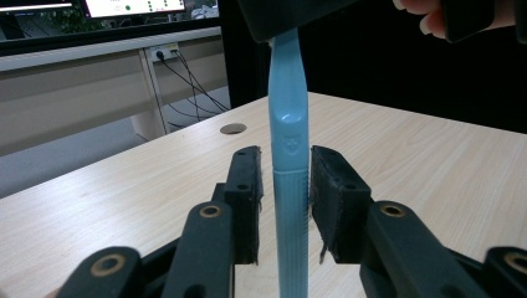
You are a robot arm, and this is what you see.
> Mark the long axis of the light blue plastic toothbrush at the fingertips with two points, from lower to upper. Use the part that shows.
(x=295, y=297) and (x=286, y=29)
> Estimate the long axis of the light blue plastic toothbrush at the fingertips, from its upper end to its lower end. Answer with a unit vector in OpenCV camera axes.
x=0.07, y=0.94, z=0.35
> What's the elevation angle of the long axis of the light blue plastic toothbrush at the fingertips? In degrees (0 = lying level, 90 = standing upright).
81°
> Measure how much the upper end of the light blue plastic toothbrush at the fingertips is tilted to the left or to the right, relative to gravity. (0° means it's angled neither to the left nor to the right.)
1° right
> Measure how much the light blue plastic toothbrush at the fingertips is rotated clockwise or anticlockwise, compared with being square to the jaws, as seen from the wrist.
4° anticlockwise
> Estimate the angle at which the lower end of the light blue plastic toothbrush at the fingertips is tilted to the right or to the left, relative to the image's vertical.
2° right
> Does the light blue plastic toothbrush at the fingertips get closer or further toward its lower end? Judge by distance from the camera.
further
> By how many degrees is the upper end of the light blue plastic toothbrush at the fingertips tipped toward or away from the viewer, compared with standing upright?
9° away
